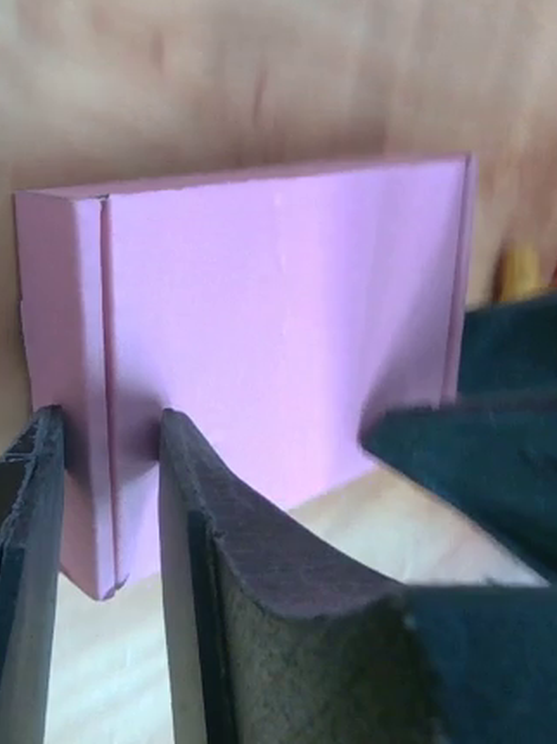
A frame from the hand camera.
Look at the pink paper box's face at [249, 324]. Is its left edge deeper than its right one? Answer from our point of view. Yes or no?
No
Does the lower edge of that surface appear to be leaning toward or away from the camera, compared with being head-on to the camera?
Away from the camera
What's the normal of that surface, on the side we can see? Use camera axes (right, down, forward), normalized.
(0.74, 0.25, -0.62)
